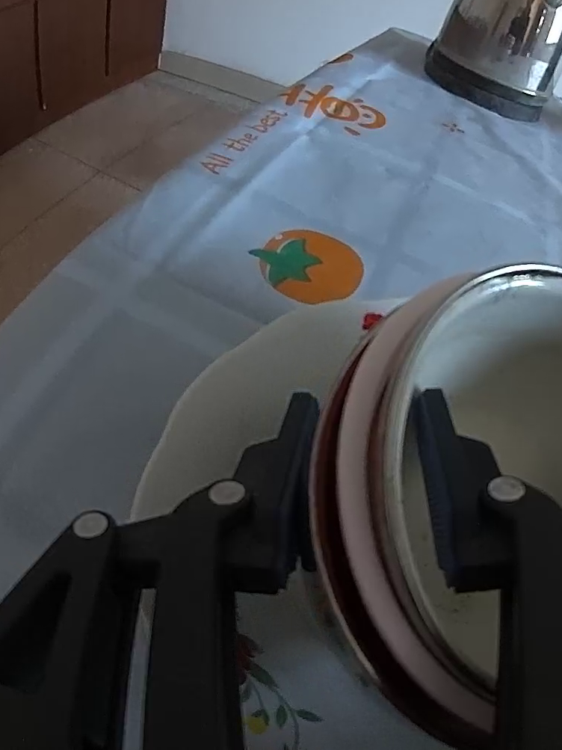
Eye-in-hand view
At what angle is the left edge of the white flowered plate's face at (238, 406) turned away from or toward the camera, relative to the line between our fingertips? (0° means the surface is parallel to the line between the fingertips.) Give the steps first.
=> Normal (right, down, forward): [0.20, -0.42, -0.89]
Line between the fingertips: [0.98, 0.02, -0.17]
Result: 20° toward
